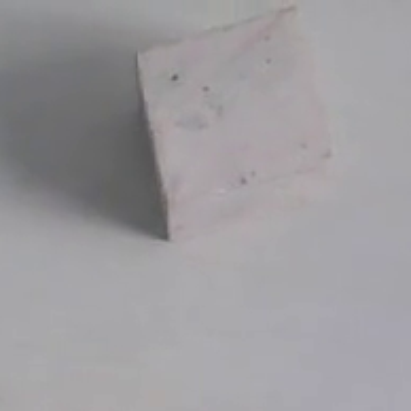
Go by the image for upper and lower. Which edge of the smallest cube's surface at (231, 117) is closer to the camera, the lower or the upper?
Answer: Lower.
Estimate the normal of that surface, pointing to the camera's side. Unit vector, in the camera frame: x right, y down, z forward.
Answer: x=0.03, y=-0.22, z=-0.97
